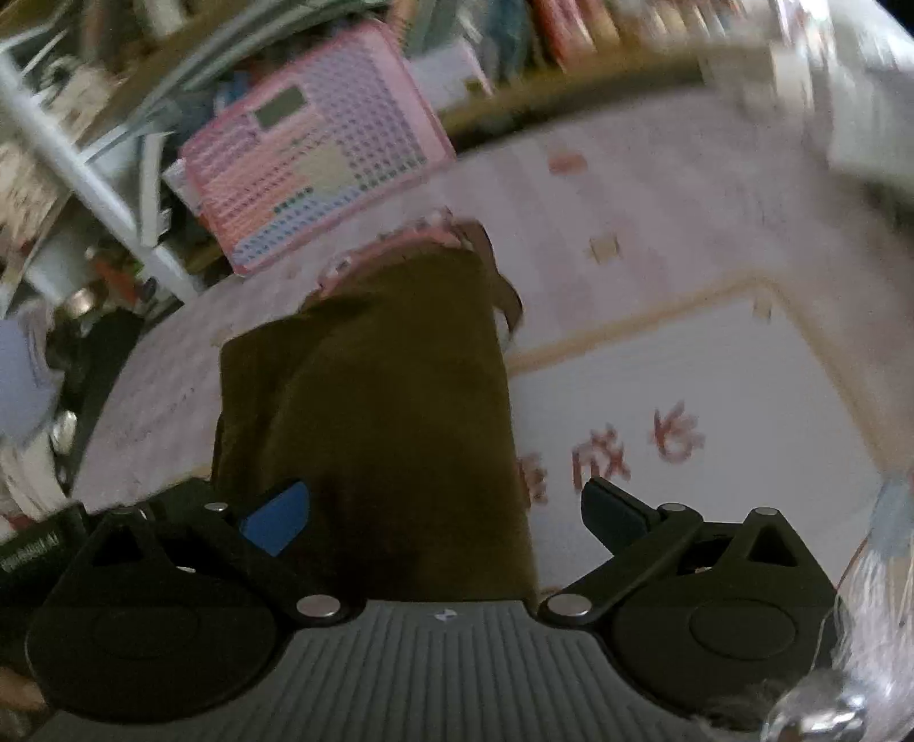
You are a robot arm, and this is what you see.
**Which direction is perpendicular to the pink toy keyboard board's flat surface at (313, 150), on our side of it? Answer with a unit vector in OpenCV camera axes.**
(-0.06, 0.39, -0.92)

